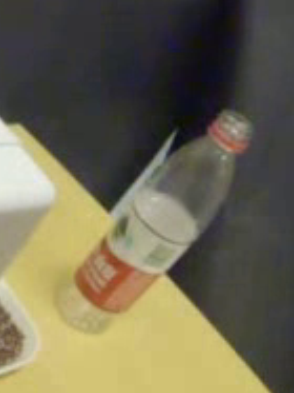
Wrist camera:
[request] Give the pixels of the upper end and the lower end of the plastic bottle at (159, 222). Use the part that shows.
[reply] (239, 113) and (68, 324)
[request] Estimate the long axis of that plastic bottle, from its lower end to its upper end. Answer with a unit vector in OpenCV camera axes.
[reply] (0.56, -0.77, -0.32)
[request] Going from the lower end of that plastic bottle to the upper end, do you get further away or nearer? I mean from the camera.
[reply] Nearer
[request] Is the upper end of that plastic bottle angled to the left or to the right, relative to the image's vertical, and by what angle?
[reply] 39° right
